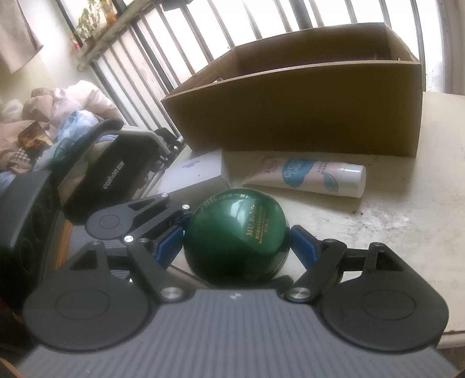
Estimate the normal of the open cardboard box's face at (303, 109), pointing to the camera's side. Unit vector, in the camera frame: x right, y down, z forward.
x=-0.44, y=0.75, z=-0.48
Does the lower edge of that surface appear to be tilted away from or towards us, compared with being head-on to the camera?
away
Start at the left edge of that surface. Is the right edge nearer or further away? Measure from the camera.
nearer
